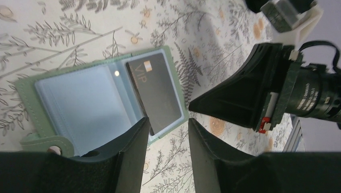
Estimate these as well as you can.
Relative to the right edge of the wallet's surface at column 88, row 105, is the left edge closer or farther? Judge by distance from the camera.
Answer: Closer
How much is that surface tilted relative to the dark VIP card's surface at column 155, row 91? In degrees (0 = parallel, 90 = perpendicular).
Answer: 8°
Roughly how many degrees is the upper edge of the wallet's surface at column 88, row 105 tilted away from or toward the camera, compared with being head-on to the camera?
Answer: 4° away
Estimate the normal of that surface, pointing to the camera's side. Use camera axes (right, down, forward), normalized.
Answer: (0.58, -0.12, -0.81)
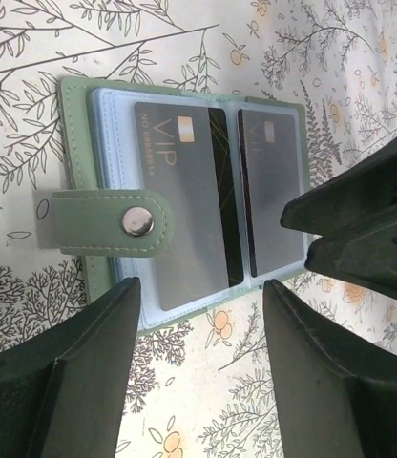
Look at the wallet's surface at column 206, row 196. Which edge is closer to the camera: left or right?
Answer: Left
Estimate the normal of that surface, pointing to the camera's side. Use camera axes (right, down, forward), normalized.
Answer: (0.69, -0.01, -0.73)
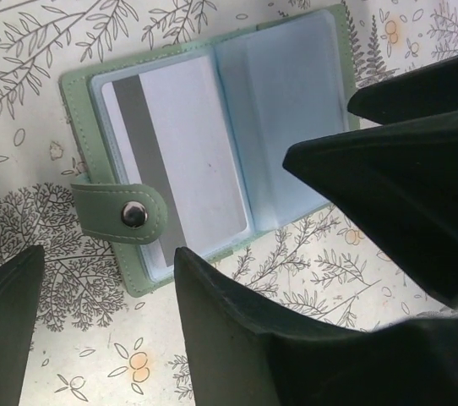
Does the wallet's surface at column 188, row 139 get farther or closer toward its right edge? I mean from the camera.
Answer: Farther
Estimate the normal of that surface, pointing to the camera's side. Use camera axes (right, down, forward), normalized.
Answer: (0.55, 0.06, -0.83)
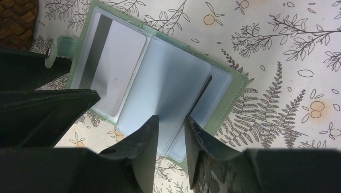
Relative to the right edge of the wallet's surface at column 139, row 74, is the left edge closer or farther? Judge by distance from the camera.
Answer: Farther
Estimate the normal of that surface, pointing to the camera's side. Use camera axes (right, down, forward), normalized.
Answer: (-0.32, 0.15, -0.94)
